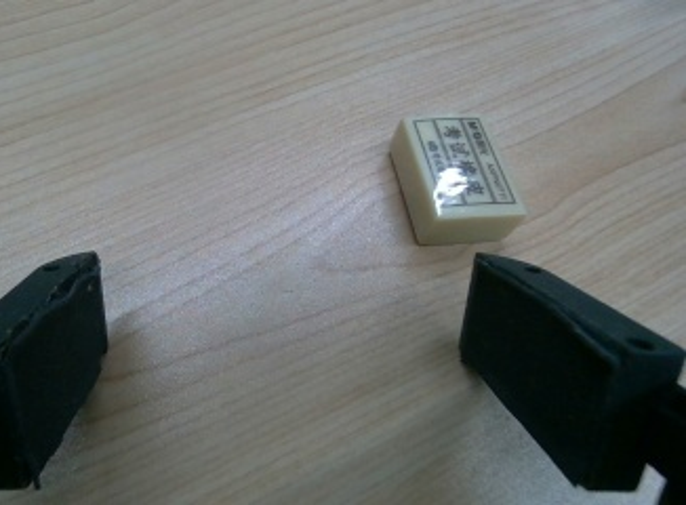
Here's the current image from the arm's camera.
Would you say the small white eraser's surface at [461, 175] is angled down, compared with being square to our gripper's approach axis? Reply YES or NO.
NO

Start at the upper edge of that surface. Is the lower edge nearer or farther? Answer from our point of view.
nearer

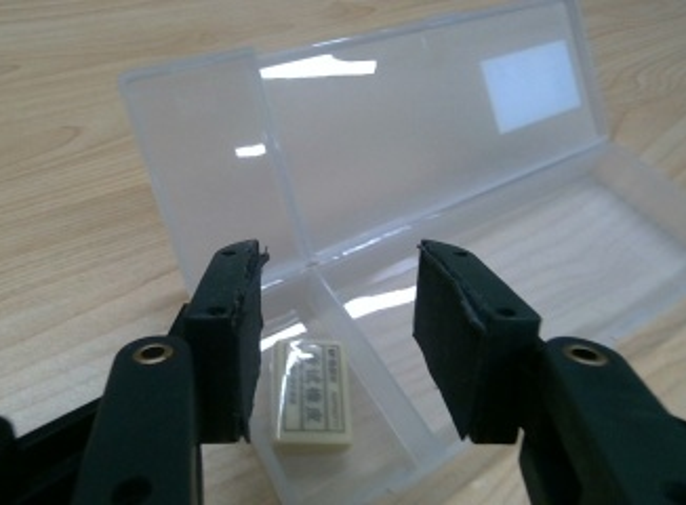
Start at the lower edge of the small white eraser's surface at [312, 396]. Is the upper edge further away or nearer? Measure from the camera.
further away

